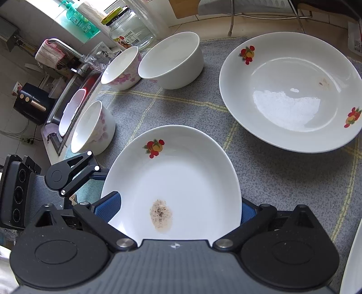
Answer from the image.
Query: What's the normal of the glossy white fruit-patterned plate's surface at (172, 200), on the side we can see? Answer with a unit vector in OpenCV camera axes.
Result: [-0.49, -0.38, -0.79]
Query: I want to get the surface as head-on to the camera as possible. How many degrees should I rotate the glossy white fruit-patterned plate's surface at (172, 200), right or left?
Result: Turn it right by 32°.
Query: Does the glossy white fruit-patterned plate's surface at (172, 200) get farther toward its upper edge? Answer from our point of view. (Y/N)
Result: Y
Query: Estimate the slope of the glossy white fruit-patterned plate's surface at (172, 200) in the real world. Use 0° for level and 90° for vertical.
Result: 1°.
